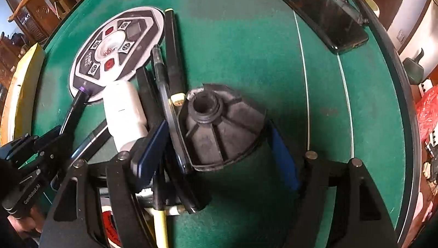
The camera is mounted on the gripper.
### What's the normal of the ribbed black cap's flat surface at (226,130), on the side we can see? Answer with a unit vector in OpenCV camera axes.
[-0.14, -0.12, -0.98]

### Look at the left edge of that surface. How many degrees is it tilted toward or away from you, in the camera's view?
Away from me by 6 degrees.

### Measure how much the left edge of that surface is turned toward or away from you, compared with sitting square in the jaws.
Away from me by 9 degrees.

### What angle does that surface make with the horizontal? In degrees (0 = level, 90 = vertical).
10 degrees.

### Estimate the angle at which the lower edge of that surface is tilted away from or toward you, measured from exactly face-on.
Toward me by 4 degrees.

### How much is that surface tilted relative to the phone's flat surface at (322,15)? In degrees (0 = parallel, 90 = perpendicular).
10 degrees.

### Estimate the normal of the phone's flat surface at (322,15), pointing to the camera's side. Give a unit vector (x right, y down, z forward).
[-0.17, -0.29, -0.94]

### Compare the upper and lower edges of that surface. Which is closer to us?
The lower edge.

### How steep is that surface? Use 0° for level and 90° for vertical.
2 degrees.

